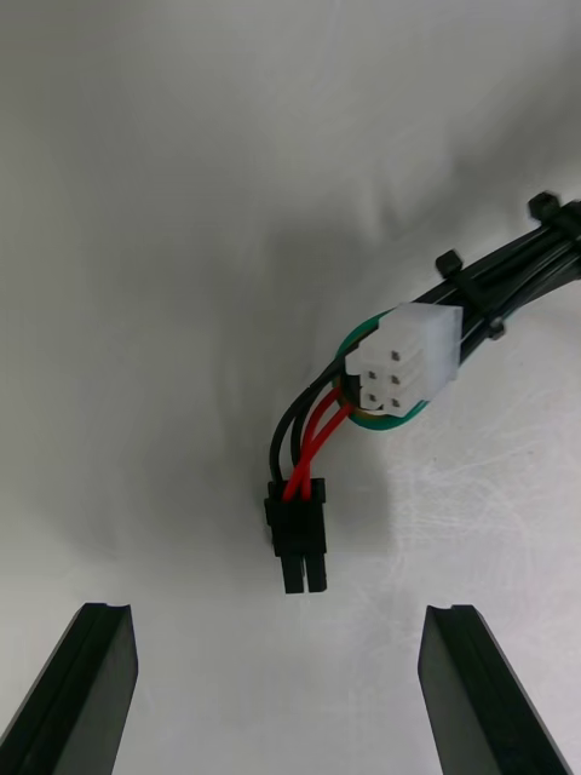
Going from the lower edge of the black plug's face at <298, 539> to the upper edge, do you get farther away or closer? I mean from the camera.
Closer
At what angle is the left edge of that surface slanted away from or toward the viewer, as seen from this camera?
Toward by 1°
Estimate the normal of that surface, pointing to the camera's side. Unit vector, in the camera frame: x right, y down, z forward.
(0.00, 0.23, -0.97)
